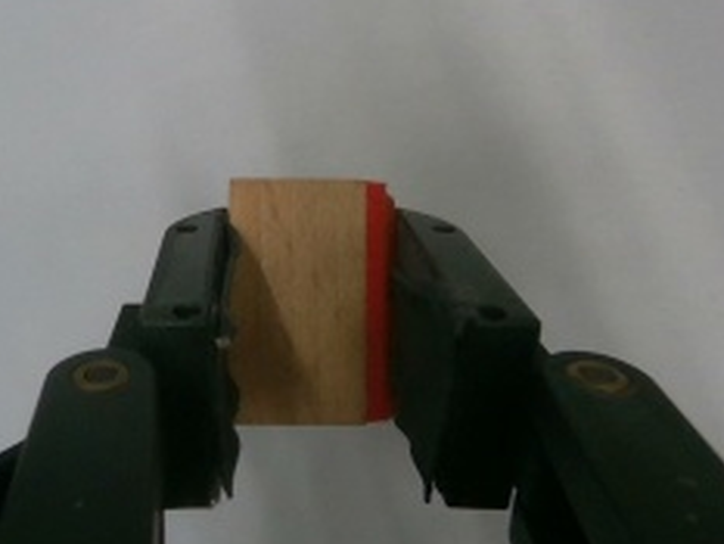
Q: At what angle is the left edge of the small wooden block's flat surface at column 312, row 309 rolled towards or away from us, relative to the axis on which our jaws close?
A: 6 degrees away.
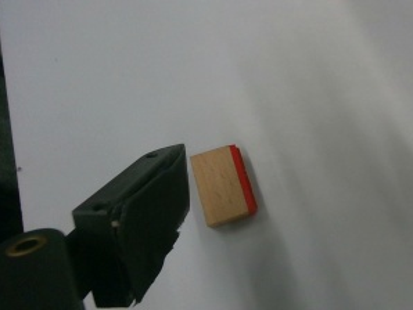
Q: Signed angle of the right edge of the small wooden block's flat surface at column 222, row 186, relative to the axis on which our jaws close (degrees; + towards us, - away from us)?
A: -2
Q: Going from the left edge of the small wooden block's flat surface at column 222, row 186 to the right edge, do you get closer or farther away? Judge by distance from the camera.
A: Closer.
